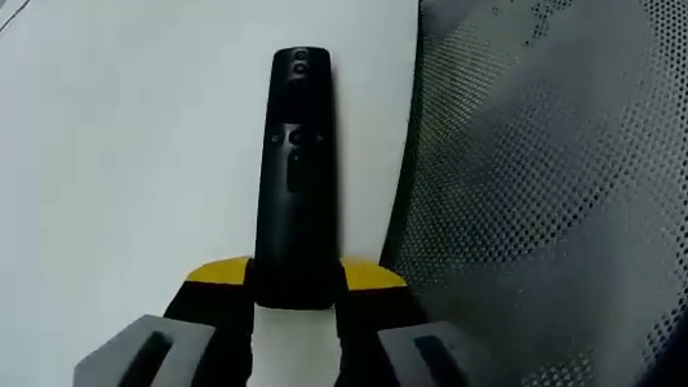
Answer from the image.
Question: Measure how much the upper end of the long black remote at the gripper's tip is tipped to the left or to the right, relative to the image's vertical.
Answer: 2° right.

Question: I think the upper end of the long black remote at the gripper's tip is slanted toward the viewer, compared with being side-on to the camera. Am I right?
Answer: No.

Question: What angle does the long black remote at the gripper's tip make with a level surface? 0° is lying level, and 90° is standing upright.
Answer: 3°.

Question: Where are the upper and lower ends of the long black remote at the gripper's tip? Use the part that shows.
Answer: x=303, y=47 and x=293, y=309

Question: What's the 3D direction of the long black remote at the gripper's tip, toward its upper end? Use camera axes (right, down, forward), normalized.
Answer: x=-0.02, y=-0.98, z=0.20

